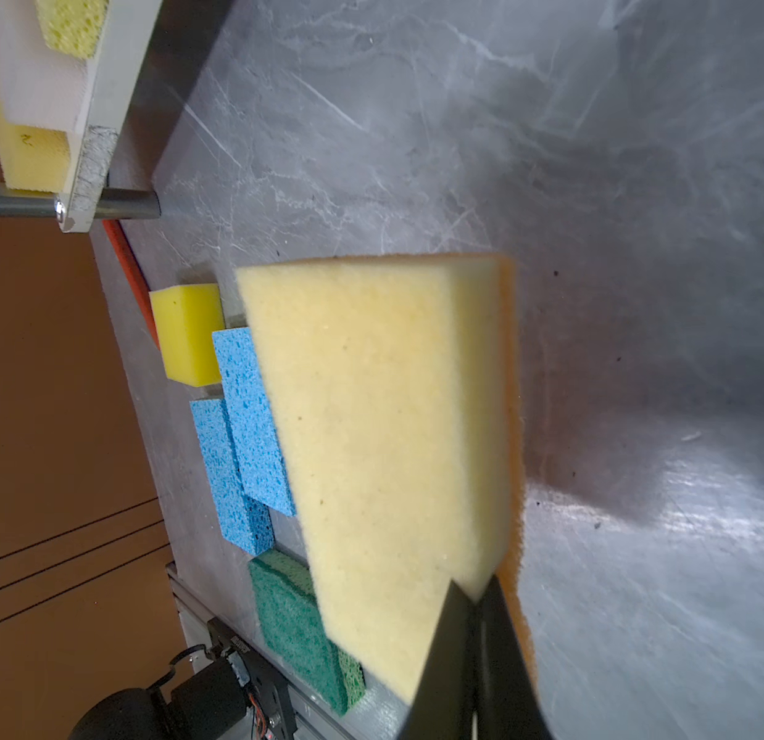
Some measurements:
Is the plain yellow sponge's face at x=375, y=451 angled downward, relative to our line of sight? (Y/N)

Y

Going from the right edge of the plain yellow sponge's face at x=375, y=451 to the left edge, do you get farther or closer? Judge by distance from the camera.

Farther

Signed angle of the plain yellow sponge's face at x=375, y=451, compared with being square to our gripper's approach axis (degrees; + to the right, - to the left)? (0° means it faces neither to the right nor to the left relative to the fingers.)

-36

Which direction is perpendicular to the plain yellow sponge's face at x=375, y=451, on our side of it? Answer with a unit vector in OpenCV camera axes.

x=-0.72, y=0.32, z=-0.61

